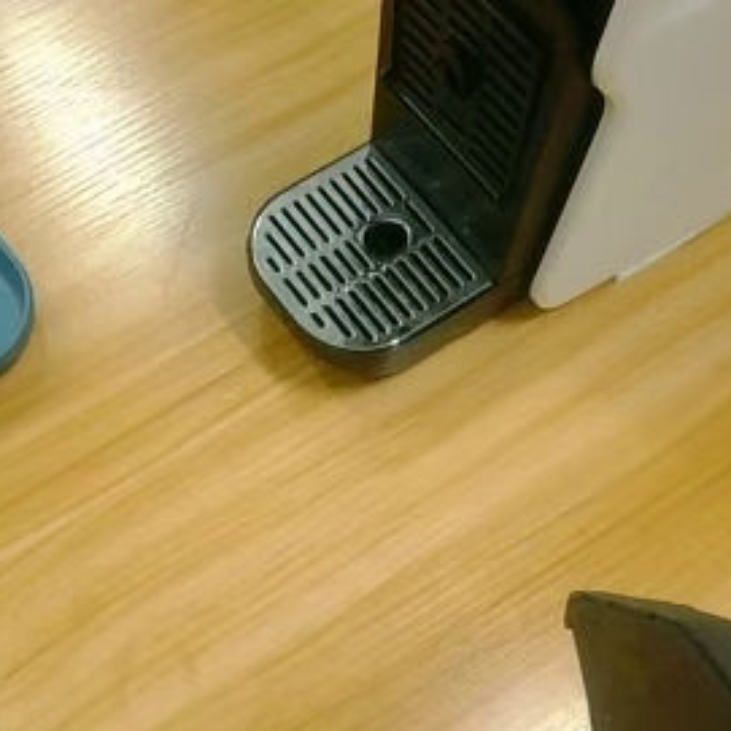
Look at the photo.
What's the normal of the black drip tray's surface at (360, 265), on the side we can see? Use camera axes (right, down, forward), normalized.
(0.12, -0.58, -0.81)
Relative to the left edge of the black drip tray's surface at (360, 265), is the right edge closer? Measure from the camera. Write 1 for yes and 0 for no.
0
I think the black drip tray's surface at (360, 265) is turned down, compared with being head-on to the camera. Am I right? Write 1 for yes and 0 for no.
0
